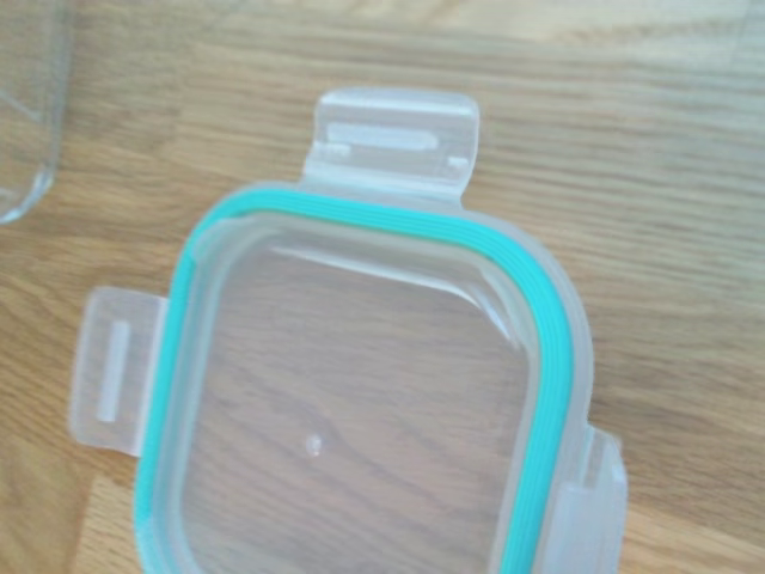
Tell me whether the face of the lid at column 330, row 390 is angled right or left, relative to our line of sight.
left
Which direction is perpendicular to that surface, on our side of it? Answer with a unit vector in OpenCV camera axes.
x=-0.38, y=-0.01, z=-0.93
